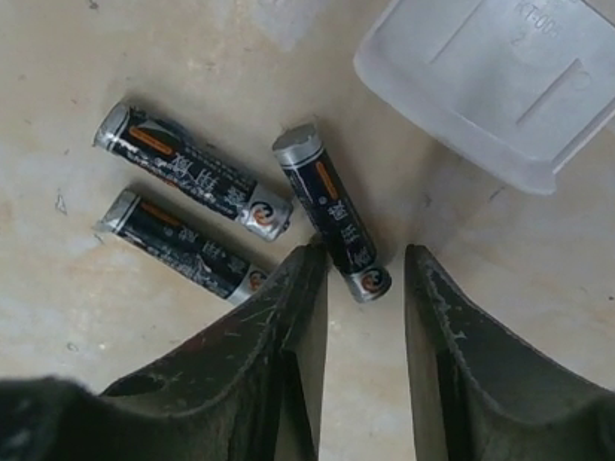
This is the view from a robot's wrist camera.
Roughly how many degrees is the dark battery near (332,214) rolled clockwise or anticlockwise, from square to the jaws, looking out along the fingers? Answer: Anticlockwise by 25 deg
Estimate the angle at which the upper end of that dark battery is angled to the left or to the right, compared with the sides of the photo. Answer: To the left by 29 deg
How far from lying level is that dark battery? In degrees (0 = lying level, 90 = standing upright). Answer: 0 deg
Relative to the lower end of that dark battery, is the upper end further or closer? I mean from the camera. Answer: Closer
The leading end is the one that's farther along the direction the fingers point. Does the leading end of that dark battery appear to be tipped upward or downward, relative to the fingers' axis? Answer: Upward
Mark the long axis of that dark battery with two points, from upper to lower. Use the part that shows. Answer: (287,132) and (378,298)
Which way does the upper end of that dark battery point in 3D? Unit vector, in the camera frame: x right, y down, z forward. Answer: x=-0.44, y=-0.75, z=-0.48
